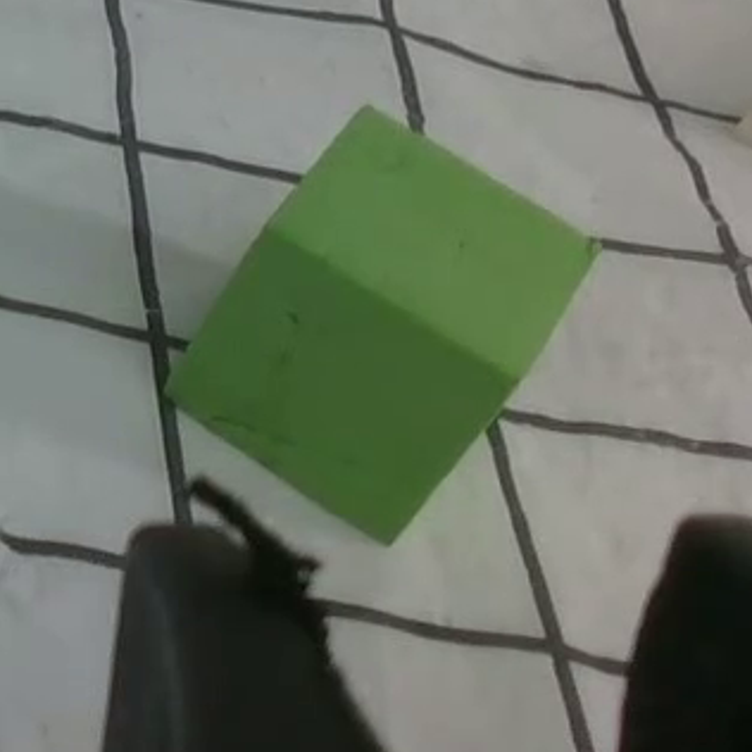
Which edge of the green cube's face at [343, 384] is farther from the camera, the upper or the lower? the lower edge
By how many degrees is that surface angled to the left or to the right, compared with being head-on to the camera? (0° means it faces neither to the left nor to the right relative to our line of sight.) to the left by 22 degrees
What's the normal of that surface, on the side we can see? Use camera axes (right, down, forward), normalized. [-0.32, 0.51, -0.80]
